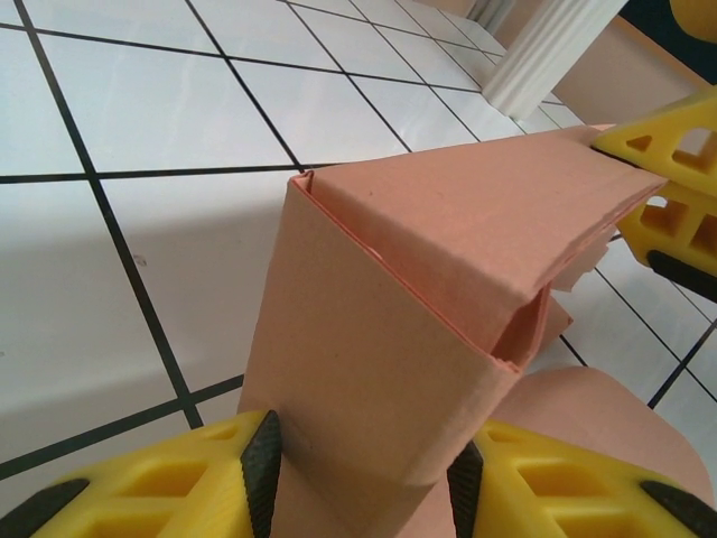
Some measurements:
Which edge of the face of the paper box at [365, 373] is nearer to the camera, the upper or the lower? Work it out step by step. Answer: Normal (right, down, forward): [-0.68, 0.22, -0.70]
Result: The upper edge
